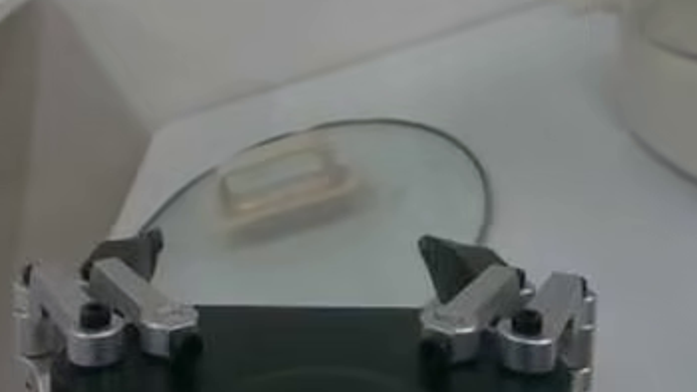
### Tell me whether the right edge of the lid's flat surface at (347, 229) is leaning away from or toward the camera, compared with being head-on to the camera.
toward

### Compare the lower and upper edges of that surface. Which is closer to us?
lower

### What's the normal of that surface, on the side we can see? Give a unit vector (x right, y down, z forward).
(-0.28, -0.78, -0.56)

